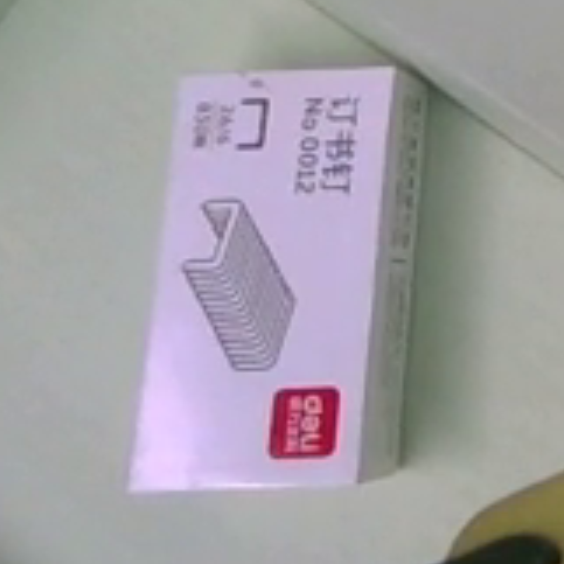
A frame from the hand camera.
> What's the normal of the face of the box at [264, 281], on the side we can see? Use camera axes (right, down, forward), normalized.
x=-0.40, y=-0.05, z=-0.91
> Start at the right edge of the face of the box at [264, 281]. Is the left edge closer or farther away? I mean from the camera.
farther away
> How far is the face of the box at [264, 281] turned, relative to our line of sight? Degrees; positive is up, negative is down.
3
